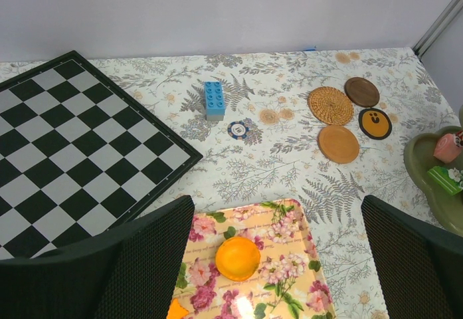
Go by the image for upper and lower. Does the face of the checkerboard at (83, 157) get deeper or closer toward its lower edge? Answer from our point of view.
closer

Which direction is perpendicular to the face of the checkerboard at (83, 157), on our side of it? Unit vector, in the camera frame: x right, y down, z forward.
x=0.09, y=-0.47, z=-0.88

